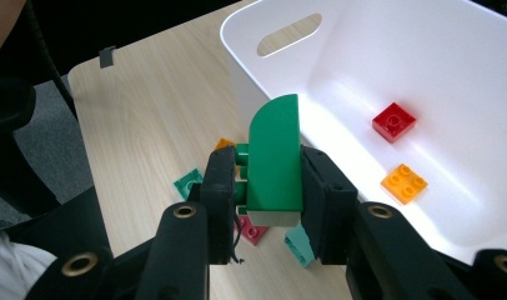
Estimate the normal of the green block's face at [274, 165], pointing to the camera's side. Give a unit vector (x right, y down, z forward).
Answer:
[-0.05, -0.45, -0.89]
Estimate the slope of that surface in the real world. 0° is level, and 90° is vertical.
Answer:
5°
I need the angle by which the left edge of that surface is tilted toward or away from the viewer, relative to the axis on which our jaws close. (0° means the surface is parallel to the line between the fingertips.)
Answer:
away from the viewer by 5°
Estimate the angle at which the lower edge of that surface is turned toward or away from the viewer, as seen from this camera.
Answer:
toward the viewer by 24°
